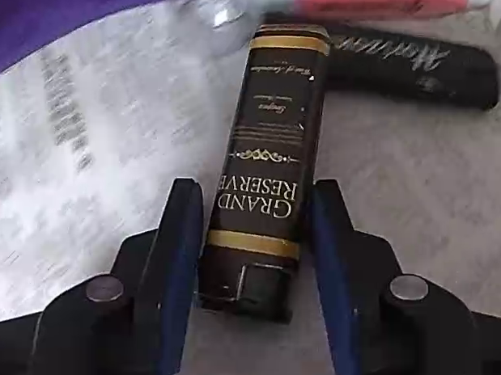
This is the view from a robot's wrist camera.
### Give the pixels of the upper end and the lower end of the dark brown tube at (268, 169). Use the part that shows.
(291, 21) and (244, 315)

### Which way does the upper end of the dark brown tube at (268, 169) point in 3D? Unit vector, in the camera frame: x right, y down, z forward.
(0.16, -0.95, 0.29)

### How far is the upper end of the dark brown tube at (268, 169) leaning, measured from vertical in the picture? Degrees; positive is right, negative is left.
9

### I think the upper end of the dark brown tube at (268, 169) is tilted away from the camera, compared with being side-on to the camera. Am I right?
Yes

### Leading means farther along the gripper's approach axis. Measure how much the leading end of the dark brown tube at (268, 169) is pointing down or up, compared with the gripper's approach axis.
44 deg up

